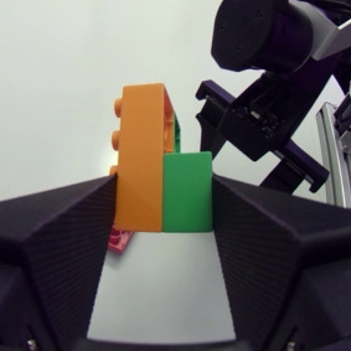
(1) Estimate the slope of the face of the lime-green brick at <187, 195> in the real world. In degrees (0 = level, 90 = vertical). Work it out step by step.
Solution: Normal (right, down, forward): x=-0.16, y=-0.13, z=-0.98
Up: x=0.21, y=-0.50, z=-0.84
Result: 31 degrees
